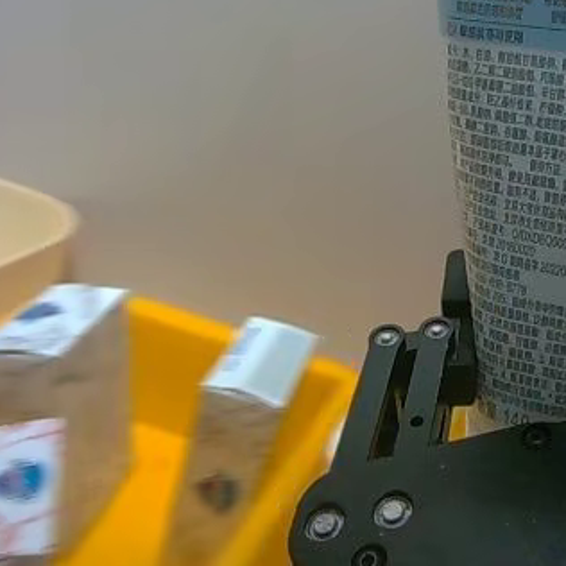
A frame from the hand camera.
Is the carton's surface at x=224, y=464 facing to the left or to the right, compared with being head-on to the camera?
left

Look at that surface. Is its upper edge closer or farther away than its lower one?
closer

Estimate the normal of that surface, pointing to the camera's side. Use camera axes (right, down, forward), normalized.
x=-0.36, y=0.39, z=-0.85

